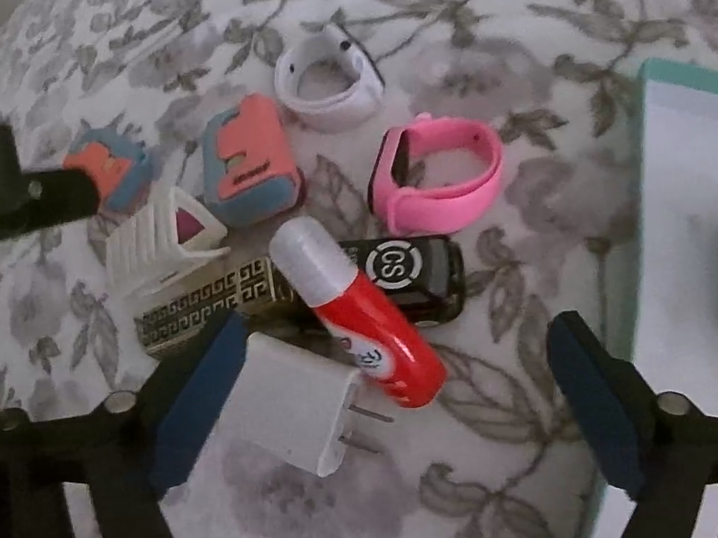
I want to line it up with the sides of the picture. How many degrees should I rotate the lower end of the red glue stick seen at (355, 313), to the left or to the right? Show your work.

Ends: lower (431, 400); upper (283, 223)
Result: turn it left by 40 deg

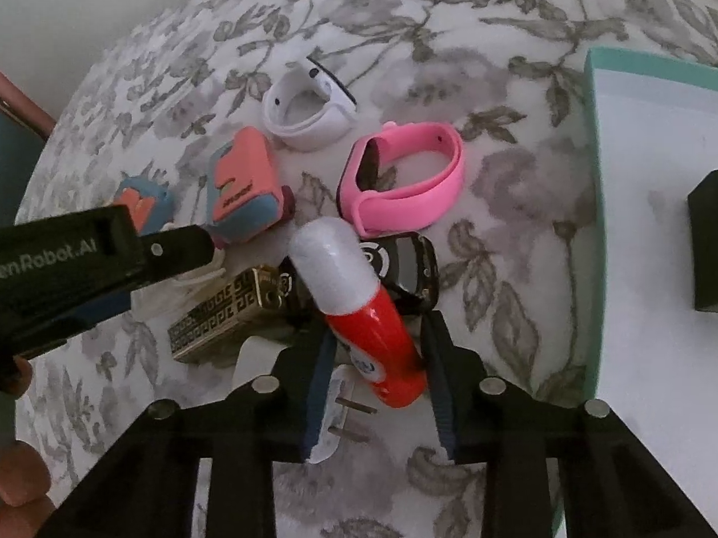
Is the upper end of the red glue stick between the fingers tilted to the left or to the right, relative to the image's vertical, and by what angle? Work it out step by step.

Ends: upper (308, 223); lower (415, 400)
Result: left by 31 deg

